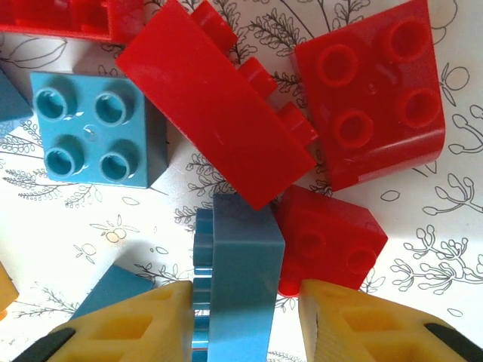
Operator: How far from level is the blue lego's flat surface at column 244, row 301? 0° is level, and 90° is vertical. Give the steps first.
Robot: Normal (right, down, forward): [0.10, 0.36, -0.93]
Up: [-0.07, 0.35, -0.93]
Result: 10°
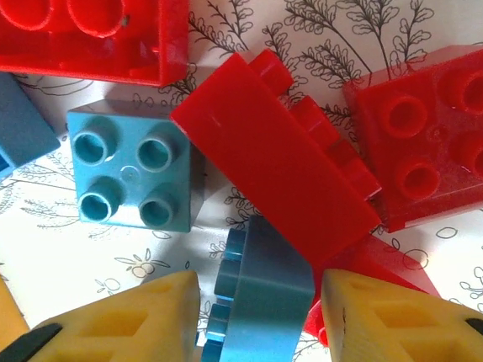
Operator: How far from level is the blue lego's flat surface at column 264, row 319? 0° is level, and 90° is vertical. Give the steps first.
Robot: Normal (right, down, forward): [-0.11, 0.37, -0.92]
Up: [-0.11, 0.39, -0.92]
Result: 1°
